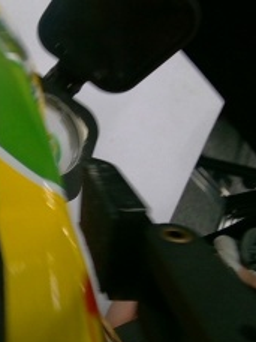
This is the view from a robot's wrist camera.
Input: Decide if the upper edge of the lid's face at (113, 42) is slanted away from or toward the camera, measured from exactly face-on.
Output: Toward
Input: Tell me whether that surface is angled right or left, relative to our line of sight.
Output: Left
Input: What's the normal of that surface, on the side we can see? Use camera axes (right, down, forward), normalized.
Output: [-0.15, 0.77, -0.62]
